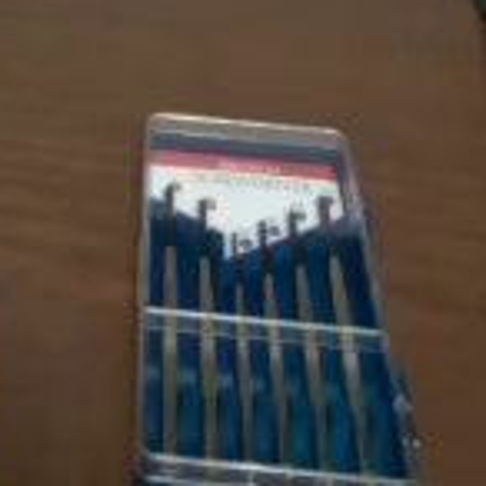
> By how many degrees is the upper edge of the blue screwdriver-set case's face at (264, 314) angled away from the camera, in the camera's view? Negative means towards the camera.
46
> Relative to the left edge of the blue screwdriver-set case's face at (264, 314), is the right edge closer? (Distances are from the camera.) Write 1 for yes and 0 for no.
0
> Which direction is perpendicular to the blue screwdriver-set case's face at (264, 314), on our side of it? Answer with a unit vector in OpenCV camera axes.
(0.15, -0.75, -0.64)
